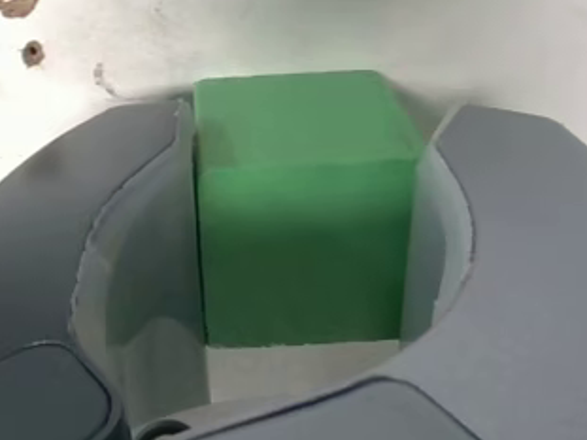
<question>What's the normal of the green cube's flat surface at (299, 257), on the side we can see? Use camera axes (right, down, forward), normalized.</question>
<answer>(0.12, 0.45, -0.88)</answer>
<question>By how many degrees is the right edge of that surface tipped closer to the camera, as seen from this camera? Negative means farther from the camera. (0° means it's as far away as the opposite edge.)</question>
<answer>-8</answer>
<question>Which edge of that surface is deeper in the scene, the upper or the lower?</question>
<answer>lower</answer>
